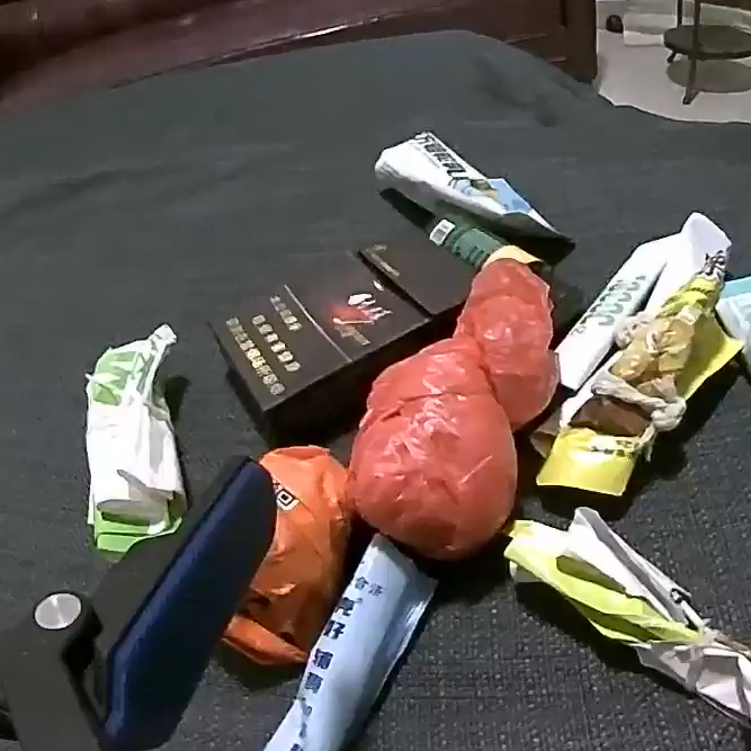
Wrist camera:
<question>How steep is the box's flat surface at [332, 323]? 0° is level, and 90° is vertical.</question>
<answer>1 degree.</answer>
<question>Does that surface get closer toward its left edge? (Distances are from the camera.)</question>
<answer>No.</answer>
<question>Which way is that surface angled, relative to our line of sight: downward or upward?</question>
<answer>Up.</answer>
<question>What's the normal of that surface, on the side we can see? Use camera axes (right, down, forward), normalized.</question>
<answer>(-0.21, -0.70, -0.69)</answer>
